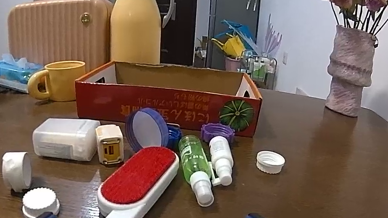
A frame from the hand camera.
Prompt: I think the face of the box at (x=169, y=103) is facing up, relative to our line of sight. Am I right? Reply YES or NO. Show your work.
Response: Normal (right, down, forward): [-0.06, 0.37, -0.93]
Result: NO

